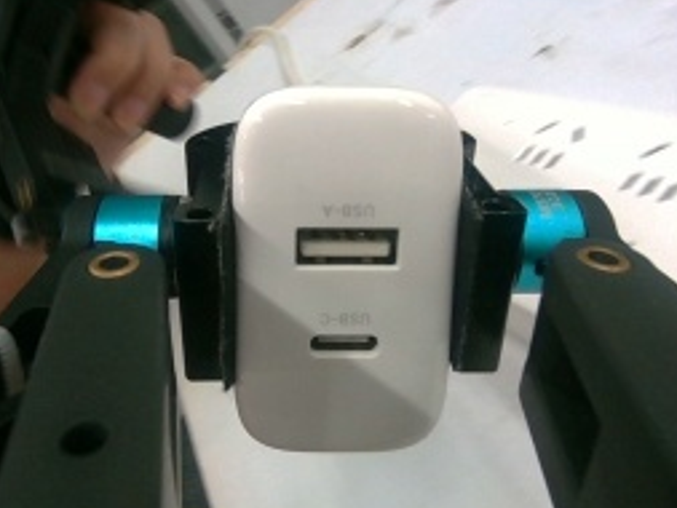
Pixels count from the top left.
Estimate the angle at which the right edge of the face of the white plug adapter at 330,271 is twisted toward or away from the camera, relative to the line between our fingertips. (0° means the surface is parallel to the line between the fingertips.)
2° toward the camera

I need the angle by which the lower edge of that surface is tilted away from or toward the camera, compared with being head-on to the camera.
19° away from the camera

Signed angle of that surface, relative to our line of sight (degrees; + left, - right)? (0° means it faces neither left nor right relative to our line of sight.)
-3

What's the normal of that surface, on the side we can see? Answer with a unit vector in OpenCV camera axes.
x=0.06, y=0.30, z=-0.95

